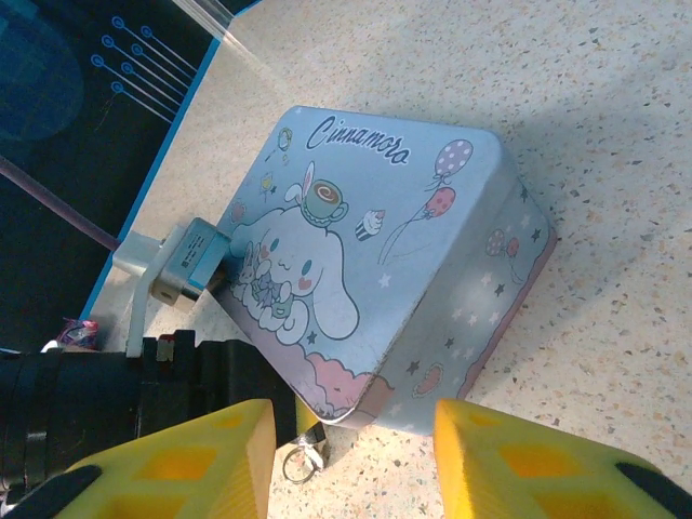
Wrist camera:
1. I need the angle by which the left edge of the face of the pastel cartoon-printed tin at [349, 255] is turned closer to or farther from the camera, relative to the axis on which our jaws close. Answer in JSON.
{"direction": "farther", "degrees": 38}
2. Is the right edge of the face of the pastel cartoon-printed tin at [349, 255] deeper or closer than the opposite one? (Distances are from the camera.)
Closer
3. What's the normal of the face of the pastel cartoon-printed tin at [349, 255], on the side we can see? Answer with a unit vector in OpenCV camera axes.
x=-0.63, y=-0.38, z=-0.67
